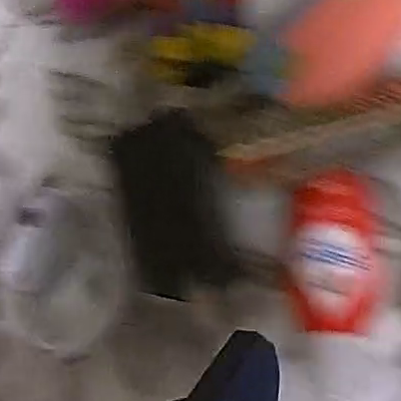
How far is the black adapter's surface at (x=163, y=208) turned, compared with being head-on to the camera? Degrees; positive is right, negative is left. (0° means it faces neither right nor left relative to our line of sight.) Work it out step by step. Normal (right, down, forward): x=-0.29, y=-0.18, z=-0.94
Result: -20
